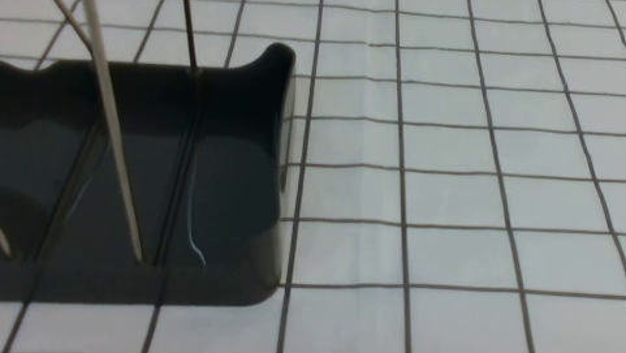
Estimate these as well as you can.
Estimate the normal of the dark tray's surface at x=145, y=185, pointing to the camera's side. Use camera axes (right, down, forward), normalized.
[0.01, -0.77, -0.64]

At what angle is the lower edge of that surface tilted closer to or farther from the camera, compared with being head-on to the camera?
50 degrees closer to the camera.

